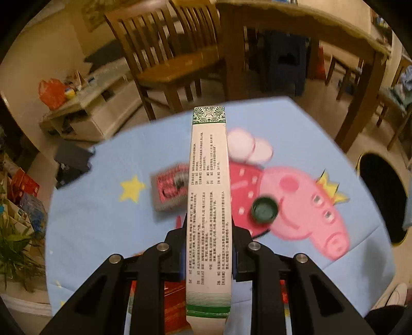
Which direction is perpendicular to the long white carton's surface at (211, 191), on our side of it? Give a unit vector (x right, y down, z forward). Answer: x=-0.09, y=-0.47, z=-0.88
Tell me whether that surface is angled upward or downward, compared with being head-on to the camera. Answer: Up.
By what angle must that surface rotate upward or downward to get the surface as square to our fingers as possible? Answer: Turn it 39° down.
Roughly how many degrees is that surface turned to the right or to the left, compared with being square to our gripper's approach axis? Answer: 7° left.
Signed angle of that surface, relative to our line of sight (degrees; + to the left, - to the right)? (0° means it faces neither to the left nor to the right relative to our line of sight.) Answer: 4
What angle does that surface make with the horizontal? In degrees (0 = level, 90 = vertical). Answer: 8°.
